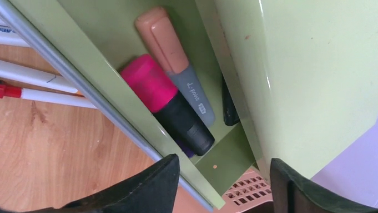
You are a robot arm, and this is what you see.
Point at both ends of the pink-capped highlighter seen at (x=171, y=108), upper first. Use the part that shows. (x=133, y=61) and (x=206, y=152)
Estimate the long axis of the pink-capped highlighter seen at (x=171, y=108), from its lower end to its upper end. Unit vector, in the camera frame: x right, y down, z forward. x=-0.49, y=-0.68, z=-0.54
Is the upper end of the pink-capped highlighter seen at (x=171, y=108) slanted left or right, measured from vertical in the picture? Left
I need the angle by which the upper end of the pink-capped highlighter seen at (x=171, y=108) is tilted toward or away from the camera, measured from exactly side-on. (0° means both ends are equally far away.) 33 deg toward
